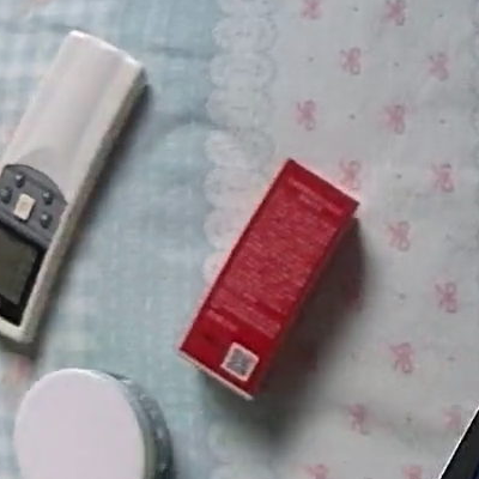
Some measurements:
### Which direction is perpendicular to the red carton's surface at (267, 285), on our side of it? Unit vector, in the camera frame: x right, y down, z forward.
[-0.12, -0.12, -0.99]

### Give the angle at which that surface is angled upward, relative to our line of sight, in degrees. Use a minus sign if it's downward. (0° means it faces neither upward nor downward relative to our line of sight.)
3

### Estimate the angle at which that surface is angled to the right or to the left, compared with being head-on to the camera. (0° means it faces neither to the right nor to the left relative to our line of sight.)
left by 5 degrees

